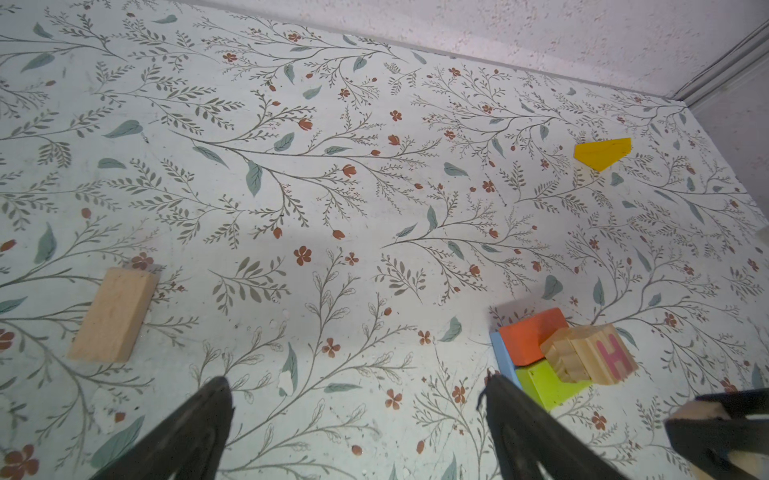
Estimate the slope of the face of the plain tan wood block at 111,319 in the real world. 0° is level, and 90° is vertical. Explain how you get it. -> Normal (right, down, forward): [0.27, -0.40, -0.88]
Up: [0.27, -0.41, -0.87]
Result: 1°.
